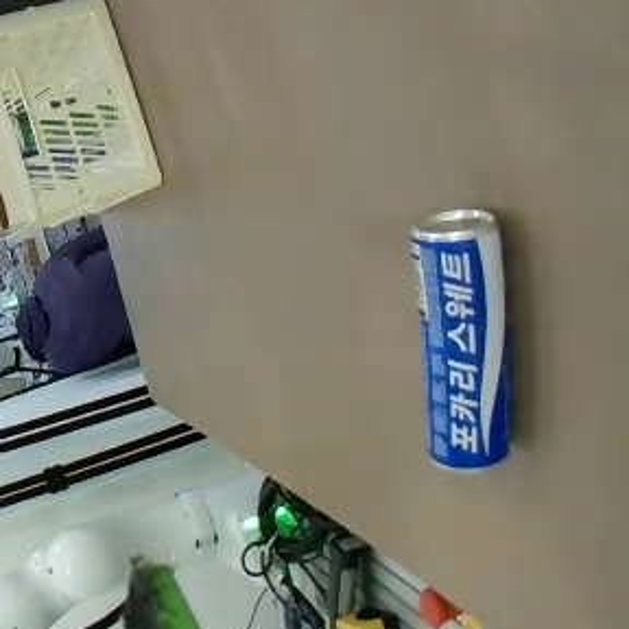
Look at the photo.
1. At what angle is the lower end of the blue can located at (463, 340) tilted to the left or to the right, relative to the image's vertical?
Right by 5°.
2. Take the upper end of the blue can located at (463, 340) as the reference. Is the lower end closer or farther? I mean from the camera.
Farther.
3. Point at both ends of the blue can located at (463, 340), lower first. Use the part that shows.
(469, 470) and (448, 211)
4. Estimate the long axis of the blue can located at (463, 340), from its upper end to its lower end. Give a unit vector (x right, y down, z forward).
(0.15, 0.94, 0.29)
